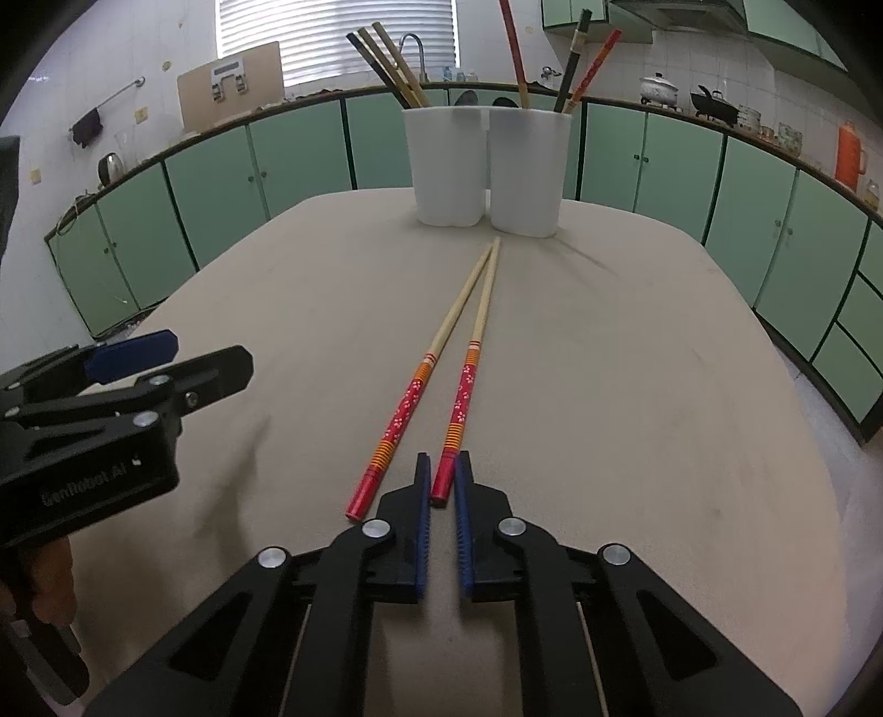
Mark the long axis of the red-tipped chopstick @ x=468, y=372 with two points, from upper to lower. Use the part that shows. x=498, y=237 and x=436, y=506
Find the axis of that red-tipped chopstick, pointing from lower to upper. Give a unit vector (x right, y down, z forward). [0.22, -0.66, 0.72]
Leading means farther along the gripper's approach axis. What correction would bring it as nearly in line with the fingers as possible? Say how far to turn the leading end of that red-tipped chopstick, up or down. turn it 30° down
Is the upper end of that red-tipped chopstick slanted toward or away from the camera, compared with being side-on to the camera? away from the camera
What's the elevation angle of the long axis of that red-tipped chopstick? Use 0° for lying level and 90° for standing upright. 0°
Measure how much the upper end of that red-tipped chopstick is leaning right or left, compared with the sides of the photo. 13° right
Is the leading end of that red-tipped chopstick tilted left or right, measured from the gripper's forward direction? right
